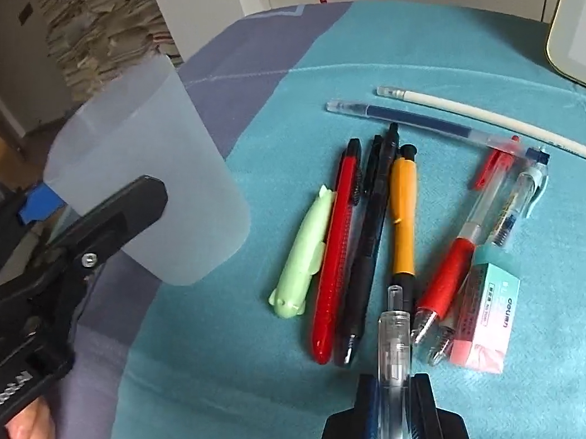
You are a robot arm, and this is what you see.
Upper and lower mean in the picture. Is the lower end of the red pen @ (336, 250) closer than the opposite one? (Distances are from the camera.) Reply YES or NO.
YES

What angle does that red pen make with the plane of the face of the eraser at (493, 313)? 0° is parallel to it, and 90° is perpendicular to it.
15°

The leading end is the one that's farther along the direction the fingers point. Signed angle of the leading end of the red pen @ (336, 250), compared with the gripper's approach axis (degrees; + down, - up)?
-53

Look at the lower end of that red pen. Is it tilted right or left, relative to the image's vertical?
Left

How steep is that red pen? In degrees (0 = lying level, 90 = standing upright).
1°

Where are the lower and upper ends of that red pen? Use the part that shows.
(320, 364) and (356, 138)

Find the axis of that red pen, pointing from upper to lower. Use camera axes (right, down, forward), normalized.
x=-0.20, y=0.82, z=-0.53

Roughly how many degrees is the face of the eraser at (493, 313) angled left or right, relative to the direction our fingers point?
26° right

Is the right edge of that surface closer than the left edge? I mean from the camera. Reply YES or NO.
NO

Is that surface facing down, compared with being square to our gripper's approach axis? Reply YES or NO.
NO

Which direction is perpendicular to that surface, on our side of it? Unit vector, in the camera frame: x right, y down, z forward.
x=0.15, y=-0.26, z=-0.95

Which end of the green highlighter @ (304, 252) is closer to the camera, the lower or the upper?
Lower

